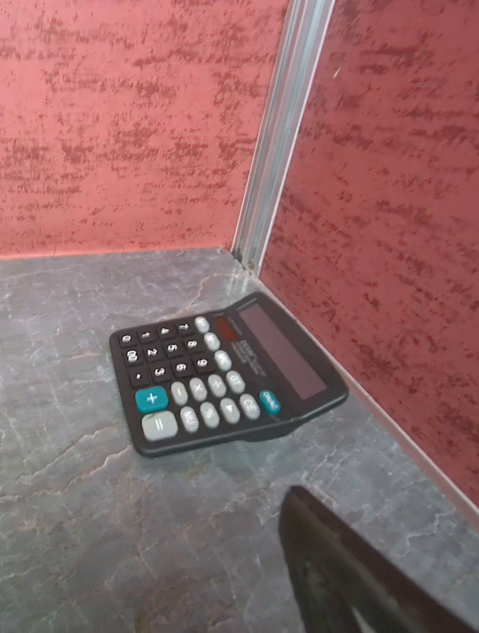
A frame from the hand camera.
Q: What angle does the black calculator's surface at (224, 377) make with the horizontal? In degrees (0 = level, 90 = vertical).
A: 10 degrees
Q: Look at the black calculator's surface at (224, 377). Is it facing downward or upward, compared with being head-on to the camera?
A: Upward
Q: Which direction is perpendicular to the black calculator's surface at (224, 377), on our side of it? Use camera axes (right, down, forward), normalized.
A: [0.07, -0.78, -0.63]
